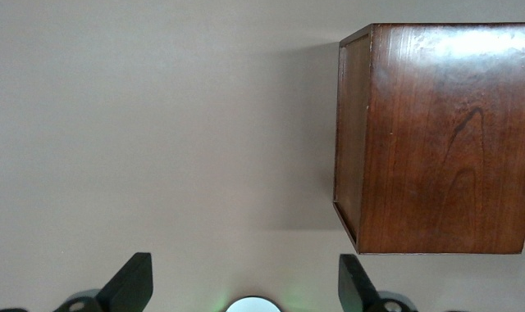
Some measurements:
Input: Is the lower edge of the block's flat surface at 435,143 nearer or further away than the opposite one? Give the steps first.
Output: Normal (right, down, forward): x=-0.03, y=0.22, z=-0.97
Result: further away
